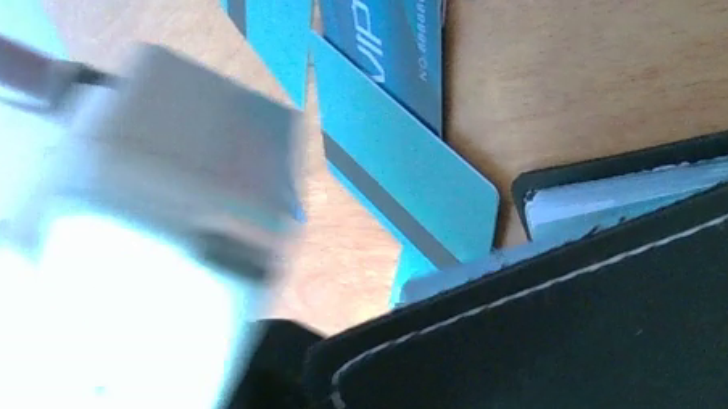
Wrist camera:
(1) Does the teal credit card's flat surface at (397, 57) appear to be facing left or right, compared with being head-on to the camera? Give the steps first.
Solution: Normal (right, down, forward): (-0.82, 0.42, -0.38)
Result: left
